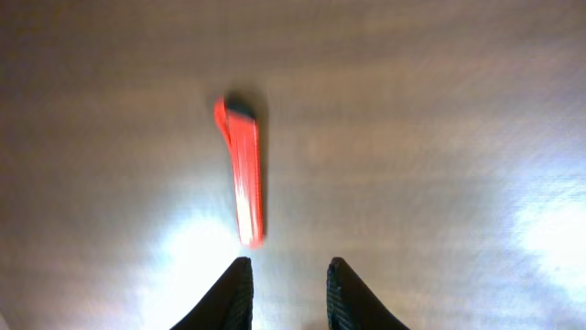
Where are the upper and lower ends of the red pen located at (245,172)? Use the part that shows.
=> (236,97) and (255,247)
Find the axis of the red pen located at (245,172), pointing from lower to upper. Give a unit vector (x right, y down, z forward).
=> (-0.05, -0.90, -0.42)
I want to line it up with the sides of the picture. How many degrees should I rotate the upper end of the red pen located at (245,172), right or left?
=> Turn it right by 7°
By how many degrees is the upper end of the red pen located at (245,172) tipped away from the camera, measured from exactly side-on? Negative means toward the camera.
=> -27
